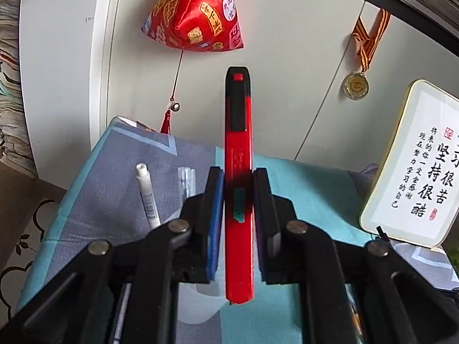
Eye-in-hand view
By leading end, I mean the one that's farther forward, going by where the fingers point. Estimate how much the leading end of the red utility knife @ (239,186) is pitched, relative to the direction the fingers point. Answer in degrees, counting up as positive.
48
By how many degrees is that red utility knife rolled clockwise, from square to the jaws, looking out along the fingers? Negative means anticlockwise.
-1
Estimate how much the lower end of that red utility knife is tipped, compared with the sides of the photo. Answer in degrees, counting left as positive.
-1
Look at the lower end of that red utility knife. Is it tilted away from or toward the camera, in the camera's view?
toward
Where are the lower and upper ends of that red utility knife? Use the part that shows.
(240,303) and (237,67)
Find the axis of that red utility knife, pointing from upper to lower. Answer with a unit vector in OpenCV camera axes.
x=0.00, y=0.97, z=-0.23
